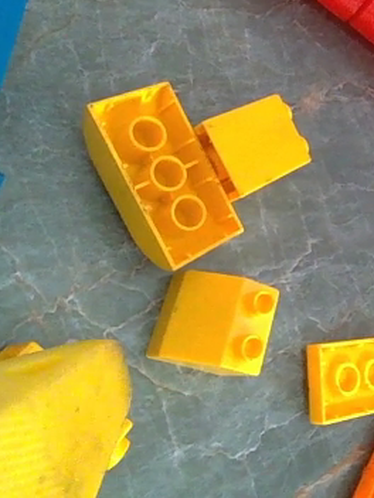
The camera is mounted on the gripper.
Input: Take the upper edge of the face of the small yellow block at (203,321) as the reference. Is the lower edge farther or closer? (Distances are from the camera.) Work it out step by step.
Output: Normal (right, down, forward): x=-0.38, y=-0.33, z=-0.86
Result: closer
